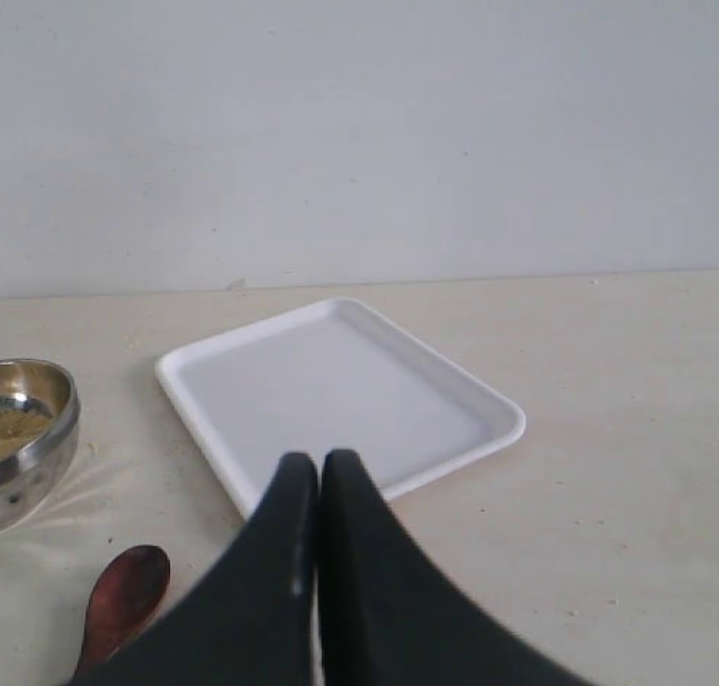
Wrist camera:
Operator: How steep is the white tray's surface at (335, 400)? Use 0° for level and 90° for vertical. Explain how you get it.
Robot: Normal (right, down, forward): (-0.08, -0.87, -0.48)
Up: (-0.09, -0.87, -0.49)
Result: 0°.
